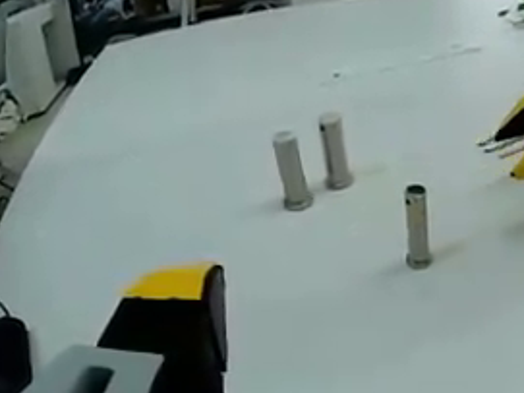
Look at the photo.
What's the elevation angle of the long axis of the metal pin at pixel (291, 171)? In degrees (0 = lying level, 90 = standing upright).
88 deg
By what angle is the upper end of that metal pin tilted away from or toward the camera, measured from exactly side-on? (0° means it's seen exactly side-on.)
toward the camera by 31 deg
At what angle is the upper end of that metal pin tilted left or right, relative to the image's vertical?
left by 13 deg
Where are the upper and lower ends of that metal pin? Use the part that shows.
(282, 131) and (300, 210)
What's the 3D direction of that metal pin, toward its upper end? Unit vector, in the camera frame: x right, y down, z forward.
x=-0.23, y=-0.80, z=-0.55
